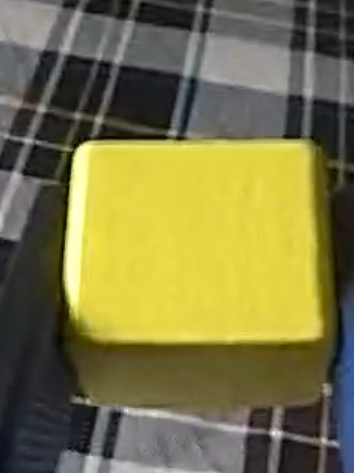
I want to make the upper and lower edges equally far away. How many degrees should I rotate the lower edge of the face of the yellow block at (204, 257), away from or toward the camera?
Turn it 21° away from the camera
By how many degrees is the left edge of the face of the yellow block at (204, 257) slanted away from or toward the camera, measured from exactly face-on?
1° away
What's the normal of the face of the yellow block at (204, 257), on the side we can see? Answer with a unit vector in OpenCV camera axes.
x=-0.04, y=-0.38, z=-0.93
